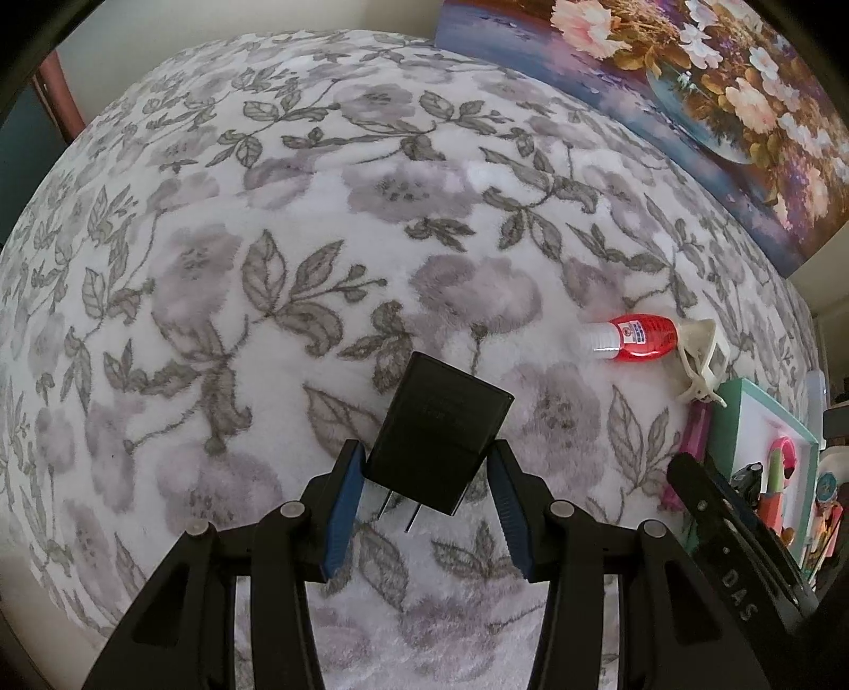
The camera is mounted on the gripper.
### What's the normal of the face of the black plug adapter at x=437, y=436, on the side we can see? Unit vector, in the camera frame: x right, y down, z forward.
[-0.01, -0.11, -0.99]

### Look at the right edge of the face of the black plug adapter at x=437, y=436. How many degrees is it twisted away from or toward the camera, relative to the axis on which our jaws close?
Toward the camera by 2 deg

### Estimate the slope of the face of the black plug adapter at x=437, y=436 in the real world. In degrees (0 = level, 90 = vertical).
13 deg

